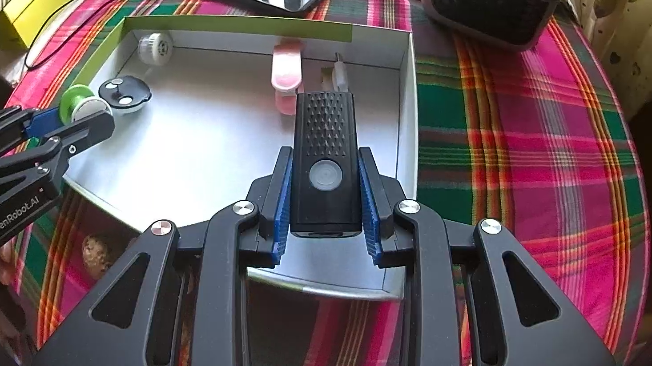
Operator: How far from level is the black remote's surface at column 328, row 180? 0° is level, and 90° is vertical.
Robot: 2°
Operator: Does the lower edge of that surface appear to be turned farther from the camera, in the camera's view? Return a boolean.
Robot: False
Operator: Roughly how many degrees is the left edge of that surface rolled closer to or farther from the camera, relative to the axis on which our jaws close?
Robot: Farther by 4°
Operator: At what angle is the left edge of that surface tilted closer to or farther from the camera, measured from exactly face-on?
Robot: Farther by 2°
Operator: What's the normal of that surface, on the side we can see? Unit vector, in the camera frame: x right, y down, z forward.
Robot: (-0.05, -0.31, -0.95)
